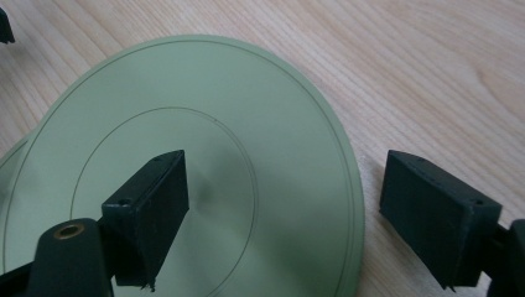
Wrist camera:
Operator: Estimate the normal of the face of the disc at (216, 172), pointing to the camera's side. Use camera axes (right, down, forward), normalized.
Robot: [-0.18, -0.23, -0.96]
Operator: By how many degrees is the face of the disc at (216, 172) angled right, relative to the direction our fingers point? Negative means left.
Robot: -13
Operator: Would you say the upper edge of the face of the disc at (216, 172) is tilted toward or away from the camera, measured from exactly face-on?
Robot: away from the camera
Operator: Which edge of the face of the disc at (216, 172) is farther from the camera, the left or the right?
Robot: the left edge
